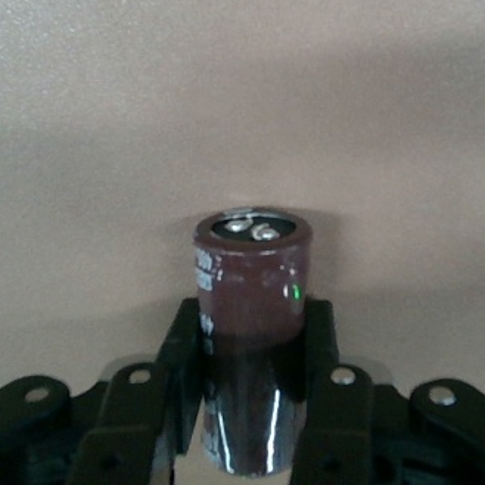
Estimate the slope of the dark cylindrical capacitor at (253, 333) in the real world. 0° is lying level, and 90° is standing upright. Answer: 1 degree.
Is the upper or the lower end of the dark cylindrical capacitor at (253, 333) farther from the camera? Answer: The lower end.
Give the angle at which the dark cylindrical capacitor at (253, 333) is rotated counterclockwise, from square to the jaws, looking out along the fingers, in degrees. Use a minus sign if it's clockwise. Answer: -3
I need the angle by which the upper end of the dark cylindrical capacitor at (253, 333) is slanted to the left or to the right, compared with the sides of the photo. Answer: To the right by 1 degree.
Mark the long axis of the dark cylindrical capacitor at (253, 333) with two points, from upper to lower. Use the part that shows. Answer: (255, 208) and (250, 475)
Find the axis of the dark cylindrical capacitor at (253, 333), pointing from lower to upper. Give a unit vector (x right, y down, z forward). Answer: [0.01, -0.95, -0.32]
